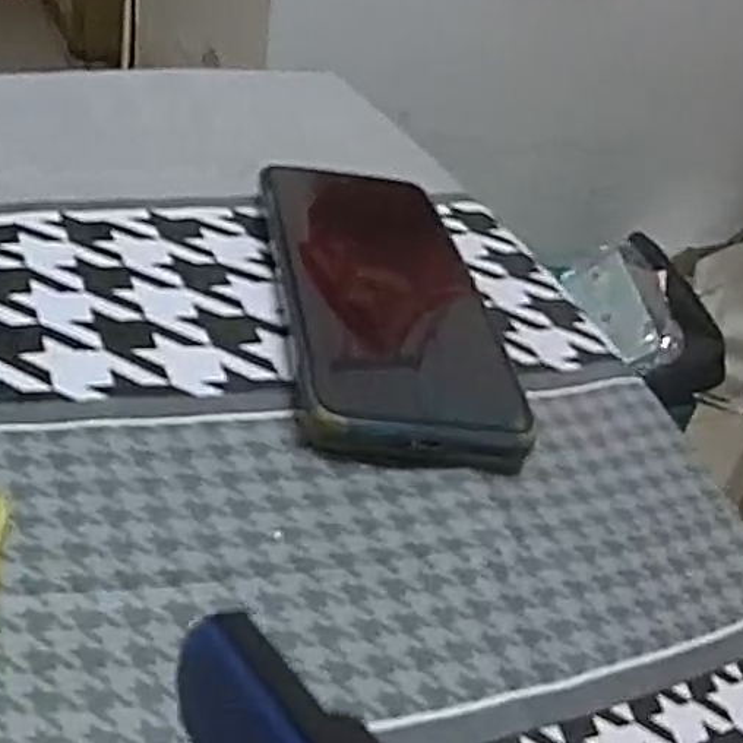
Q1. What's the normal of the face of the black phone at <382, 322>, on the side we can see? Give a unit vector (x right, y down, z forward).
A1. [0.26, -0.78, -0.57]

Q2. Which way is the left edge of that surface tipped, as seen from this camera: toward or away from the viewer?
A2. toward

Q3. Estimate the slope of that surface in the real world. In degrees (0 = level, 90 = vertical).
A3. 0 deg

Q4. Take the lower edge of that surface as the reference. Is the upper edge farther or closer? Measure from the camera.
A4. farther

